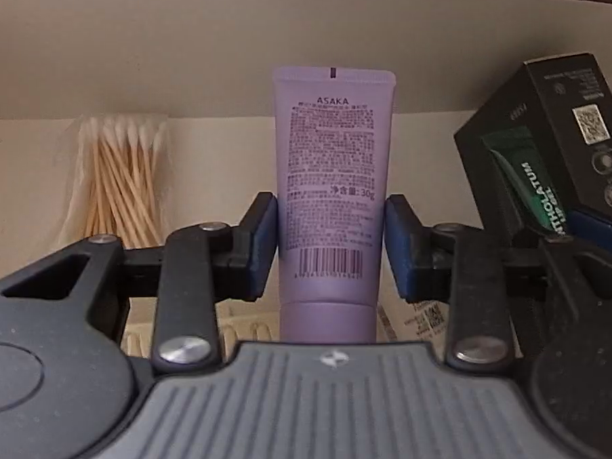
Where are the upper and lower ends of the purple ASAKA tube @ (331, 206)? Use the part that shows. (333, 67) and (330, 344)
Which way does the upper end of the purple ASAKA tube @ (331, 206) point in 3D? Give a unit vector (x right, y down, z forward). x=0.02, y=-0.99, z=0.14
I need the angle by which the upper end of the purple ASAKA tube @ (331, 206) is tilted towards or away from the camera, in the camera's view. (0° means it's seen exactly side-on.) 11° away
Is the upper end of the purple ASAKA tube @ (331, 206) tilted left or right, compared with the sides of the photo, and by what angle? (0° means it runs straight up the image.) 1° right
